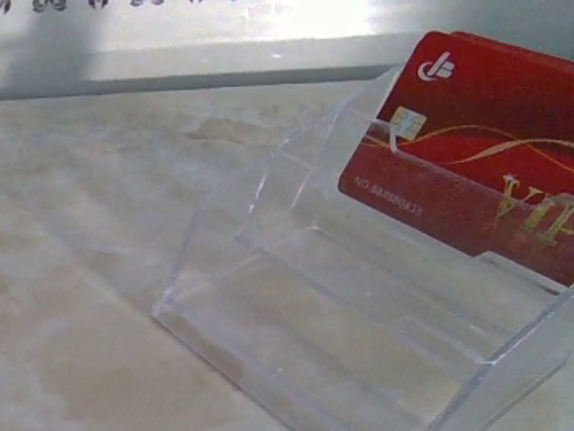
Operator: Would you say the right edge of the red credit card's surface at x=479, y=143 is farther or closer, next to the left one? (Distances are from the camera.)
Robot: Closer
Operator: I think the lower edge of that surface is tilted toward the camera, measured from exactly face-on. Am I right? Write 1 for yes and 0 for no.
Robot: 1
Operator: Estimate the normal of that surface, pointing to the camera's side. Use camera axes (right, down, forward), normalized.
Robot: x=-0.49, y=-0.07, z=-0.87
